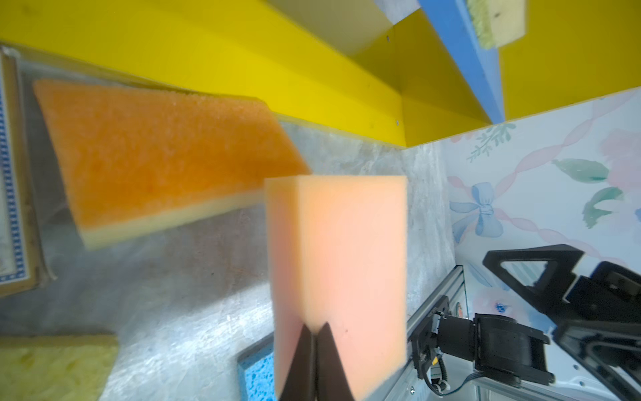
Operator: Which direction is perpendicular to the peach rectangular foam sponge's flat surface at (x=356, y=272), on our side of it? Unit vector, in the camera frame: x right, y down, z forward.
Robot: (0.64, 0.03, -0.76)
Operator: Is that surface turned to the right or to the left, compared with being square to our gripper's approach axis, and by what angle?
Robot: 41° right
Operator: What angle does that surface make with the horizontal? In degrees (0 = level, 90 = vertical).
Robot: 10°
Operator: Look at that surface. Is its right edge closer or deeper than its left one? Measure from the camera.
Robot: Deeper
